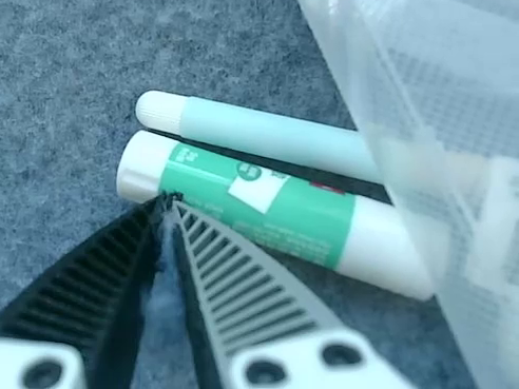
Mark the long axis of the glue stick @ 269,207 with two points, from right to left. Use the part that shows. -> 439,274 and 124,150
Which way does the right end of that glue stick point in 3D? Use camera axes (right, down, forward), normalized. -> [0.93, 0.36, -0.06]
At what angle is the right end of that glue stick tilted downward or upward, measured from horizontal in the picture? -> 22° down
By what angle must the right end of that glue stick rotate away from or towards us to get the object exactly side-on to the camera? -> Turn it 2° away from us
